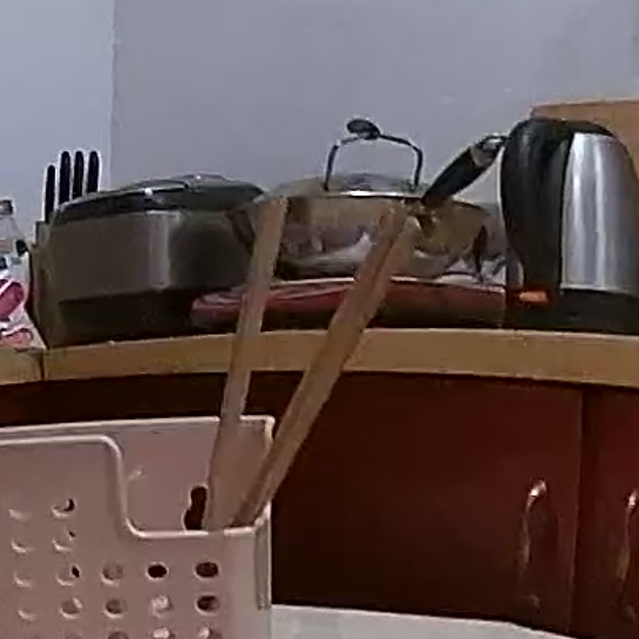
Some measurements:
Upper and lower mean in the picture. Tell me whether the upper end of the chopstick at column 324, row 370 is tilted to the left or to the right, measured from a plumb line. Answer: right
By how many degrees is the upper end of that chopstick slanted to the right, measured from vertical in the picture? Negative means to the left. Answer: 28
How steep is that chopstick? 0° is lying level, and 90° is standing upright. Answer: 62°
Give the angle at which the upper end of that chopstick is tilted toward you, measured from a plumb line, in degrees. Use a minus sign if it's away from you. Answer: 7
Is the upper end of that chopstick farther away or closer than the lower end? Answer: closer
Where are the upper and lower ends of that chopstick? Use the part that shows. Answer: column 413, row 208 and column 239, row 535
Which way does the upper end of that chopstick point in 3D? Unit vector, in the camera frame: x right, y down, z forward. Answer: (0.45, -0.89, -0.09)
